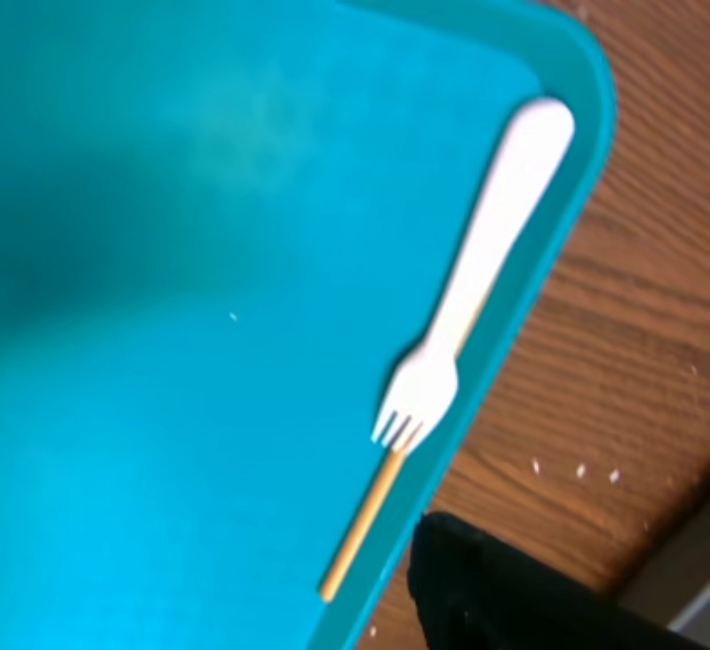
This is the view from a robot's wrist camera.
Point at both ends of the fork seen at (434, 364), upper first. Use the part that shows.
(553, 99) and (325, 601)
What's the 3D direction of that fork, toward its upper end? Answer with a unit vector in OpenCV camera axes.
(0.33, -0.90, -0.28)
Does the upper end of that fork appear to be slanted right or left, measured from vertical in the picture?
right
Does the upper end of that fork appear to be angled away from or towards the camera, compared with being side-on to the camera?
towards
